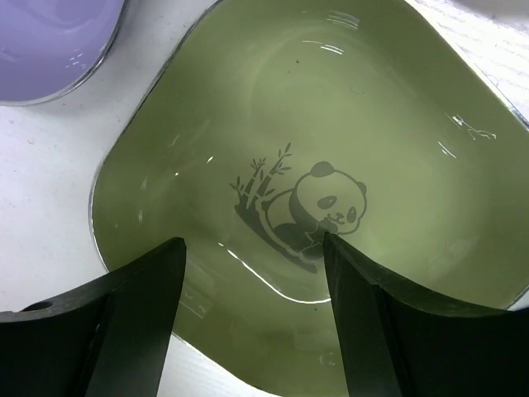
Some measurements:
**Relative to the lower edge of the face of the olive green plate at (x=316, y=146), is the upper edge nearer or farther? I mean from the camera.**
Nearer.

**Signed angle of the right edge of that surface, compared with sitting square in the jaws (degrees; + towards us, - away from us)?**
6

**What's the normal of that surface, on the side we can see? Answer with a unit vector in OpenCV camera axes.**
(-0.11, 0.33, -0.94)

